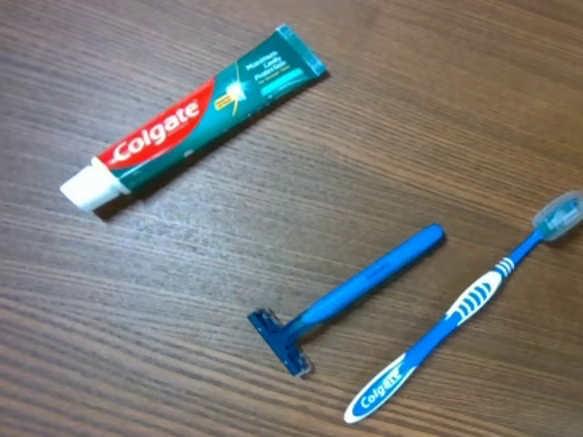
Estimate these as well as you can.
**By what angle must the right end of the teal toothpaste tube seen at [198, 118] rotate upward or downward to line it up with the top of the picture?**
turn it 34 degrees downward

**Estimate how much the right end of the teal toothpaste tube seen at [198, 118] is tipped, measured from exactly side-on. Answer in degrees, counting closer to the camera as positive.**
-7

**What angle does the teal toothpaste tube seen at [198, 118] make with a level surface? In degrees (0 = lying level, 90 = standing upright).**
4 degrees

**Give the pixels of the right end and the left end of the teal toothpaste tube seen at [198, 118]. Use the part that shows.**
[308, 43] and [74, 202]

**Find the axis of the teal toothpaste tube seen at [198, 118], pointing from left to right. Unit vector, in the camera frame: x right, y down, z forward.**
[0.75, -0.65, 0.13]

